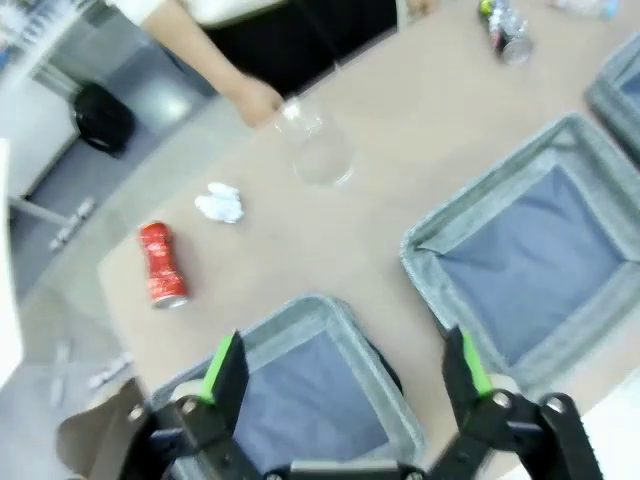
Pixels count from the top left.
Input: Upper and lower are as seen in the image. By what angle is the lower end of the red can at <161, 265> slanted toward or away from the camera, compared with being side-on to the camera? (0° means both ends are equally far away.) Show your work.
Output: Ends: lower <170, 308>; upper <154, 222>
Axis, upper to lower (right, down, forward): (0.30, 0.91, -0.28)
Result: 19 deg toward.
